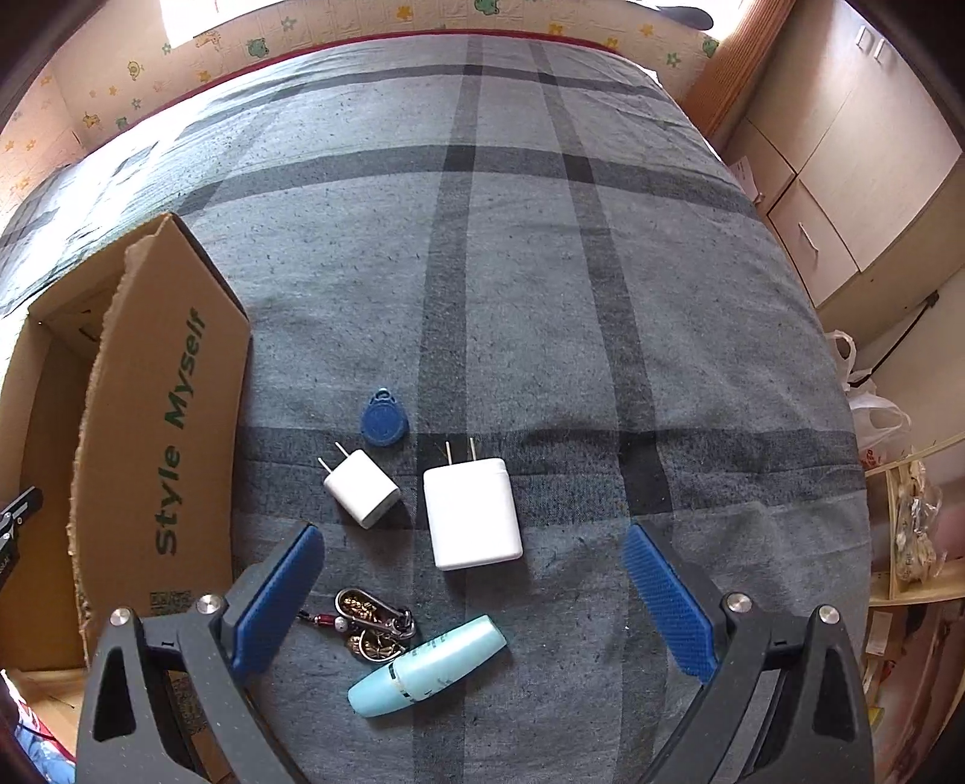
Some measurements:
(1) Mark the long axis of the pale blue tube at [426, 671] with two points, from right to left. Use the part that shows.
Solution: [497, 628] and [352, 707]
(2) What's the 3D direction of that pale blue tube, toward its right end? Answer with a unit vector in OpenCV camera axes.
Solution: x=0.83, y=-0.47, z=0.31
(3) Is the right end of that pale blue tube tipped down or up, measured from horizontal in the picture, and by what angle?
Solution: up by 28°
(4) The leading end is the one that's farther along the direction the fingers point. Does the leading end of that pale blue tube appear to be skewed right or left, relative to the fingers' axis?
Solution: right
